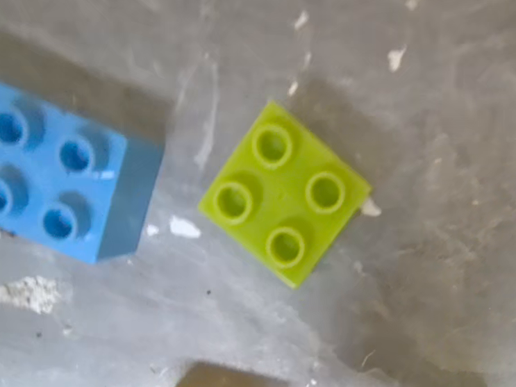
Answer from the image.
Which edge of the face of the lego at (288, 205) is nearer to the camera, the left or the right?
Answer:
Right.
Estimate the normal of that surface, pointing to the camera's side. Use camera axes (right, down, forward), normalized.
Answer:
x=-0.27, y=-0.02, z=-0.96
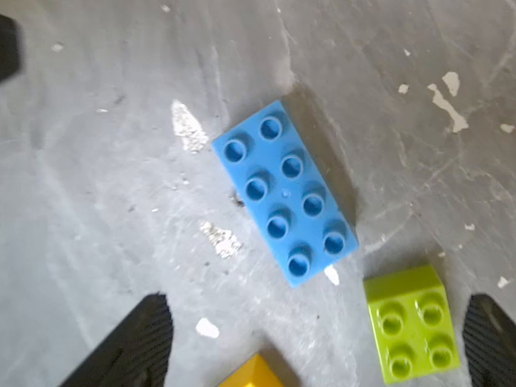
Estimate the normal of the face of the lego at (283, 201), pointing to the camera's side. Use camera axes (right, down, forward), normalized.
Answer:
x=-0.15, y=0.27, z=-0.95
